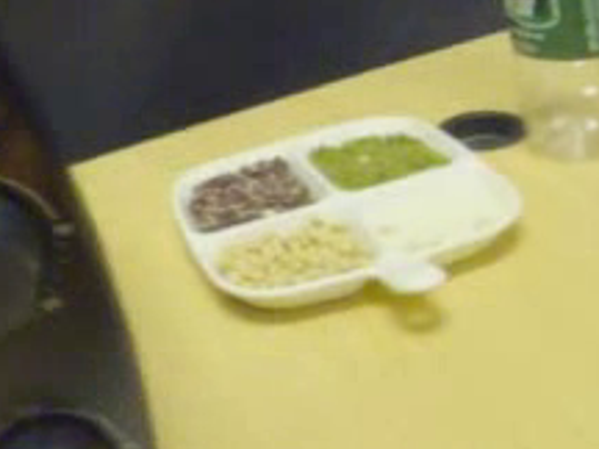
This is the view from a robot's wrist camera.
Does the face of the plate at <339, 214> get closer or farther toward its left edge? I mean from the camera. farther
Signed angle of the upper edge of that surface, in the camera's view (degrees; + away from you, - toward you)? 58
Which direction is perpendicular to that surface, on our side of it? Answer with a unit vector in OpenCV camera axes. x=-0.15, y=-0.84, z=-0.52
